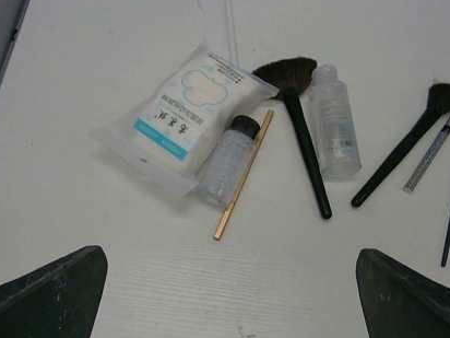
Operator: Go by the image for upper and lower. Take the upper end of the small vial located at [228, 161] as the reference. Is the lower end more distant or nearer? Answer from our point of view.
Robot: nearer
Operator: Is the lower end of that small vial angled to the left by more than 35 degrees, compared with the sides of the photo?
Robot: no
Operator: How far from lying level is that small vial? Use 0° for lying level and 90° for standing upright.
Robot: 1 degree
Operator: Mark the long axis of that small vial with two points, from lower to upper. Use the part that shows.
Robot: [208, 203] and [249, 118]
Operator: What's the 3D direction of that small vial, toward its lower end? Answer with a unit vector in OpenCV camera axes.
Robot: x=-0.40, y=0.84, z=-0.36
